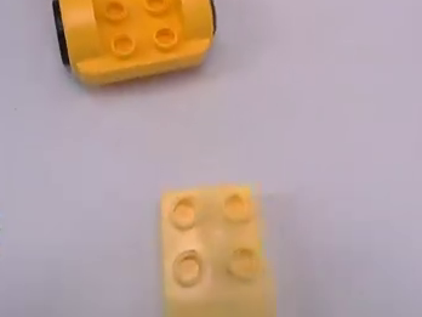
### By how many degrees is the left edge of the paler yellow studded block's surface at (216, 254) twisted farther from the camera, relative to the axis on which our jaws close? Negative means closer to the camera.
-7

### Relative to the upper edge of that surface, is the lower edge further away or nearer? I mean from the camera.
nearer

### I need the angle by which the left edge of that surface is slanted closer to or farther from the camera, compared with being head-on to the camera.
6° closer to the camera

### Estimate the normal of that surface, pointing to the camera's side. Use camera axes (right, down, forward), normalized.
x=0.10, y=-0.37, z=-0.93

